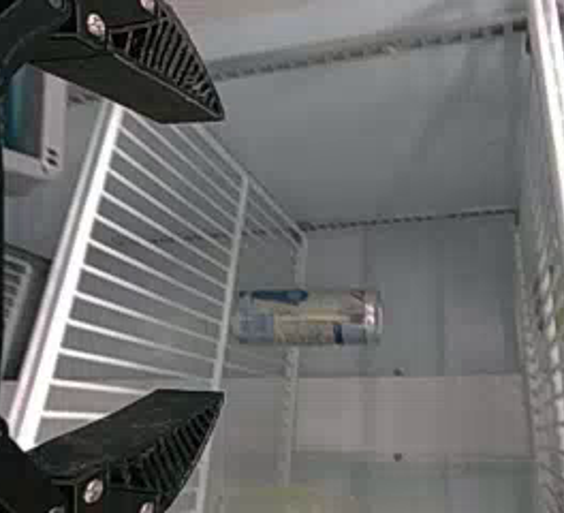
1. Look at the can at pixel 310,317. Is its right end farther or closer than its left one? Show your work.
Ends: right 381,318; left 236,316
Axis, left to right (right, down, forward): (0.96, 0.00, -0.30)
Result: closer
